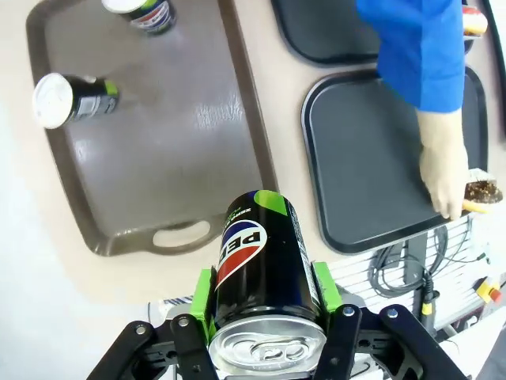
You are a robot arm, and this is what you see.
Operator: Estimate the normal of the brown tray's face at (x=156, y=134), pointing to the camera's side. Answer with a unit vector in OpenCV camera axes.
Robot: [0.08, 0.30, -0.95]
